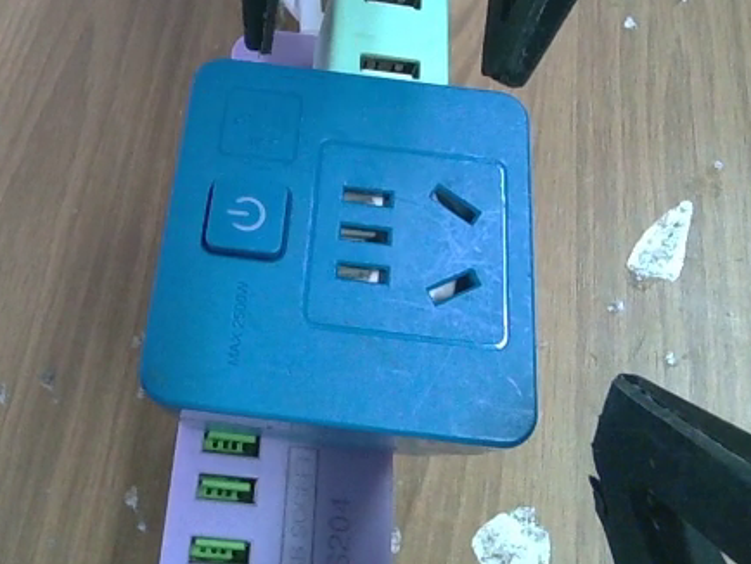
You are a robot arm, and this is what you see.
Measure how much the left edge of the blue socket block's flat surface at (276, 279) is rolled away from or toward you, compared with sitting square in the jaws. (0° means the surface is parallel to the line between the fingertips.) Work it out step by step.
Normal (right, down, forward): [0.15, -0.24, -0.96]
Line between the fingertips: [0.99, -0.02, 0.14]
Result: 1° toward me
